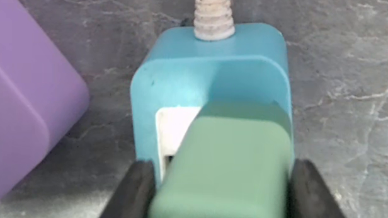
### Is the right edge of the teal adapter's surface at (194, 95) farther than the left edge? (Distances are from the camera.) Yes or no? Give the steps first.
Normal (right, down, forward): [-0.16, 0.43, -0.89]
Result: no

